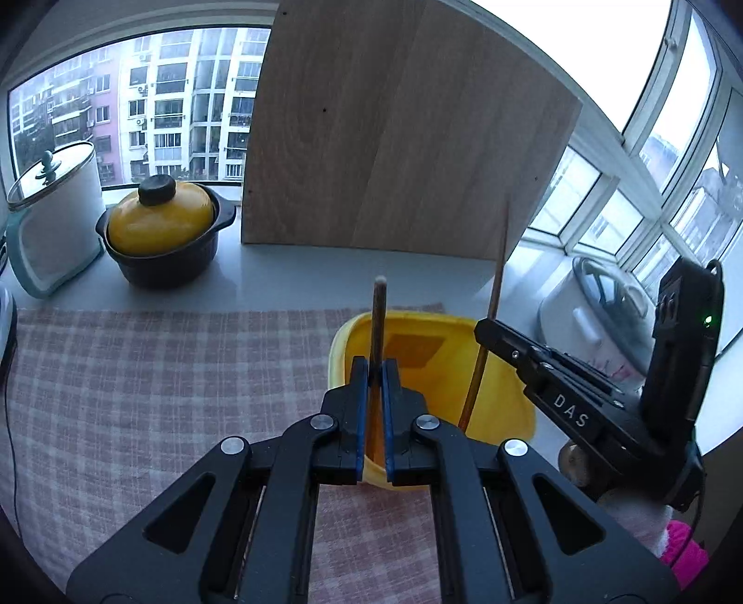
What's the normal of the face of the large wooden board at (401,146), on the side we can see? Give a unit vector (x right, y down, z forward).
x=0.32, y=0.70, z=-0.64

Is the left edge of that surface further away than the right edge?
no

